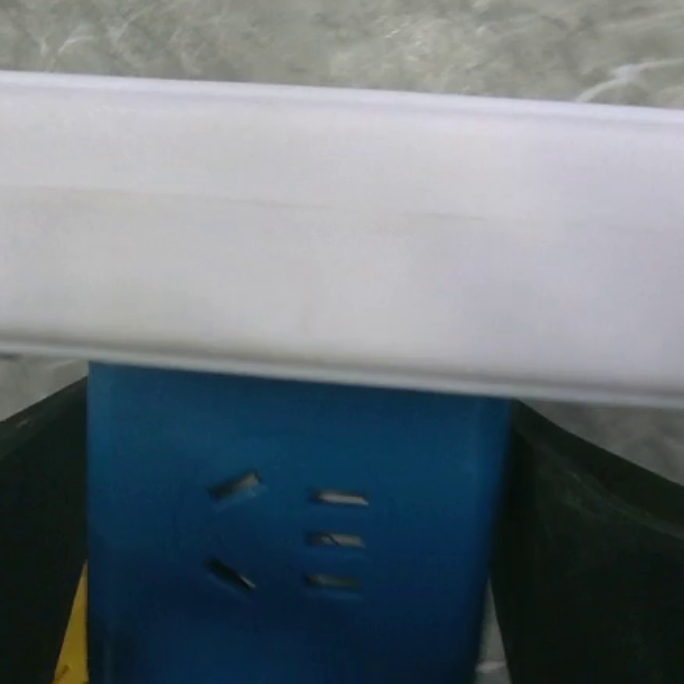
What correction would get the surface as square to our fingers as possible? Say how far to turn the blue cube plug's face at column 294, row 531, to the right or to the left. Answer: Turn it to the right by 6 degrees.
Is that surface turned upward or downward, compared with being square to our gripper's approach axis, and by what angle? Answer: Upward by 42 degrees.
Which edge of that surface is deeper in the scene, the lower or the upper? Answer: The lower edge.
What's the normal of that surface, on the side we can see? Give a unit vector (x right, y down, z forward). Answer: x=-0.04, y=0.19, z=-0.98
